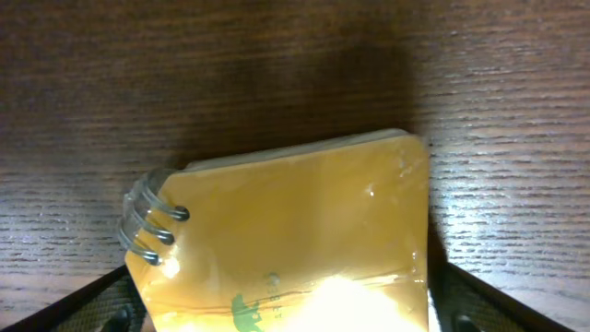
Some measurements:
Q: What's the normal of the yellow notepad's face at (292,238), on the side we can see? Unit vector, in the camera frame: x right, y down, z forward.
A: x=-0.03, y=0.22, z=-0.98
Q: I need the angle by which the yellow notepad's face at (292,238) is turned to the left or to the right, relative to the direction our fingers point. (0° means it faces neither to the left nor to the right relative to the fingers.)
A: To the left by 2 deg
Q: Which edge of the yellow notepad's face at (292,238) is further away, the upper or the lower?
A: The lower edge
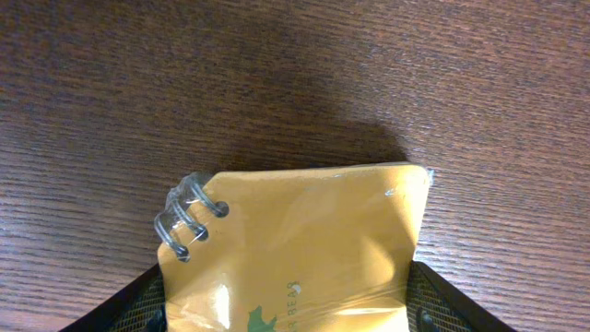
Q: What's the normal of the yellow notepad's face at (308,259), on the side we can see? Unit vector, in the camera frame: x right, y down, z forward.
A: x=0.10, y=0.11, z=-0.99
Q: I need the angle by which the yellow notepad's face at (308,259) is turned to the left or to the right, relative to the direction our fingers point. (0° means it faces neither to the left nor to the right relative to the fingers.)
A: To the right by 6 deg
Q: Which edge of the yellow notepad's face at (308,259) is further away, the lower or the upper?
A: The lower edge
